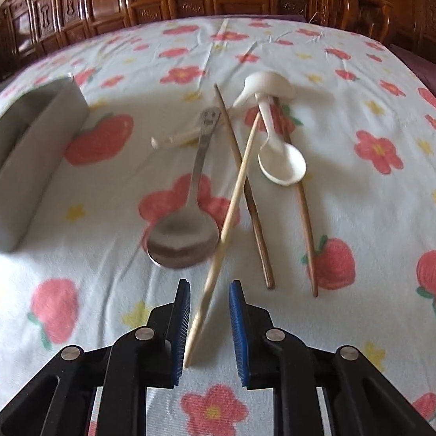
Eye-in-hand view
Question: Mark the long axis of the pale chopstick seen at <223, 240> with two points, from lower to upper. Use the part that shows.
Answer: <184, 367> and <258, 112>

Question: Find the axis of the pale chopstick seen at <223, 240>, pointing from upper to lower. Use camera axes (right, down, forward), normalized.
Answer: (-0.27, 0.86, -0.44)

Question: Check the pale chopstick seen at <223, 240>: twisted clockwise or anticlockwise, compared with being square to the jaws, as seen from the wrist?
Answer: clockwise

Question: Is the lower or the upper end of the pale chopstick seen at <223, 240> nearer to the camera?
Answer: lower

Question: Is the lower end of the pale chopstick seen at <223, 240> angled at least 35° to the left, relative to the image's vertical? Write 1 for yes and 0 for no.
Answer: 0

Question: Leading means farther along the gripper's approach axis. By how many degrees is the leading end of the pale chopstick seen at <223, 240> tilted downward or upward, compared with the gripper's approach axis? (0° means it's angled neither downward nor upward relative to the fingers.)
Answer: up by 51°

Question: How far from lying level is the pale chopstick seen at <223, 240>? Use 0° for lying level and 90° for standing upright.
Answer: 2°

